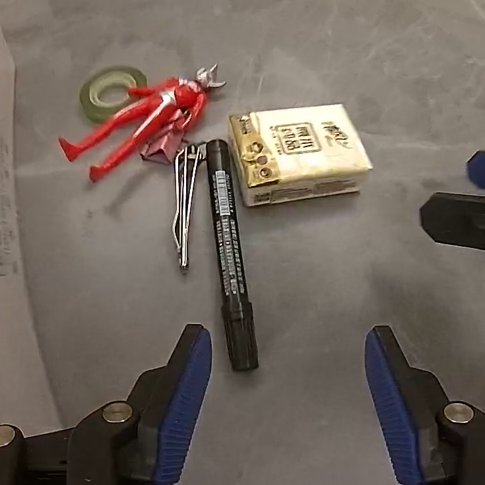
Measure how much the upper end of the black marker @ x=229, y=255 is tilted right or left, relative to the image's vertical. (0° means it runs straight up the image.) left by 7°
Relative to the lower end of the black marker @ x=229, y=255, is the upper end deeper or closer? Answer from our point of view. deeper
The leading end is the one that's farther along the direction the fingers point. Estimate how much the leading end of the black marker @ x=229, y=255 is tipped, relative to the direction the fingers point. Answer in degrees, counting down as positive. -53
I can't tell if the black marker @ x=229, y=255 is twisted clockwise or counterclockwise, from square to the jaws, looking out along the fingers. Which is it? counterclockwise
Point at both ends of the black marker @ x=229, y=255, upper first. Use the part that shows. x=216, y=139 and x=246, y=370
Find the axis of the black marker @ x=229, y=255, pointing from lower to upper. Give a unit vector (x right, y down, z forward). x=-0.13, y=-0.93, z=0.35
